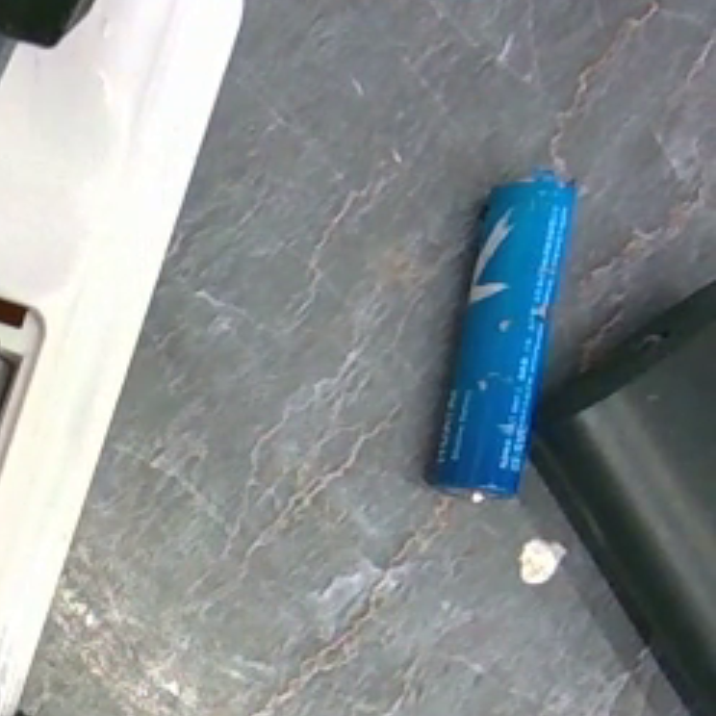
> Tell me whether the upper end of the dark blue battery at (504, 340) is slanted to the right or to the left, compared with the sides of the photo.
right
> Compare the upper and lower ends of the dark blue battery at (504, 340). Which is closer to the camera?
lower
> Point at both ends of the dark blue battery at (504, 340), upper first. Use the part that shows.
(533, 171) and (476, 498)
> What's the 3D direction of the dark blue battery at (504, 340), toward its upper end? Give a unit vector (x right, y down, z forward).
[0.11, -0.97, 0.23]
